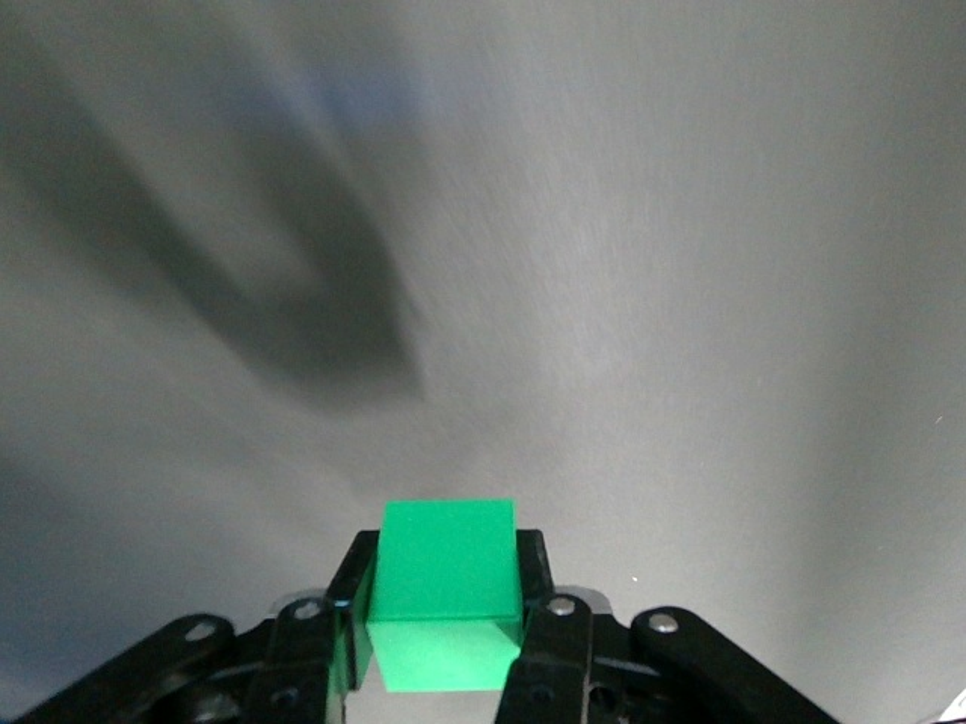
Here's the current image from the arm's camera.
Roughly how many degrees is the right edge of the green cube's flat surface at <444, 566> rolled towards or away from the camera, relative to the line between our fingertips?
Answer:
away by 1°
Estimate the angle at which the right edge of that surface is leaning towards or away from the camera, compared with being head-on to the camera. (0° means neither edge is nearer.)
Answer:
towards by 4°
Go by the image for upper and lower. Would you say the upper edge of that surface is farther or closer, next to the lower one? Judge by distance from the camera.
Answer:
farther
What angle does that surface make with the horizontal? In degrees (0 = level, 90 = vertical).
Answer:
87°
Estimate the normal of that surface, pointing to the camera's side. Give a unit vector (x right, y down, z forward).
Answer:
(0.00, -0.80, -0.60)
